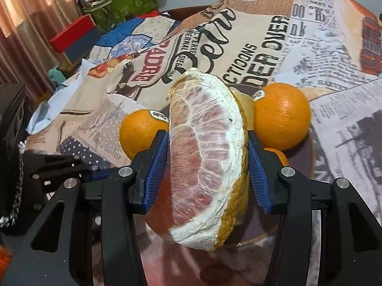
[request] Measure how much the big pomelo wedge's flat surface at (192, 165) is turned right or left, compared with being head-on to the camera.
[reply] 26° left
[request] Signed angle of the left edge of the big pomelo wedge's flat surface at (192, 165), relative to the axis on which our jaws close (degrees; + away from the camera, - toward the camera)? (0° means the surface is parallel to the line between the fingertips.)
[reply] 23
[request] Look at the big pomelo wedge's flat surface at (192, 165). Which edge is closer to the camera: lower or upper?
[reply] the lower edge
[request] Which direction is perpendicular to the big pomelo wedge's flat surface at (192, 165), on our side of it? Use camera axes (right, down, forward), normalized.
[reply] (-0.44, -0.28, -0.85)
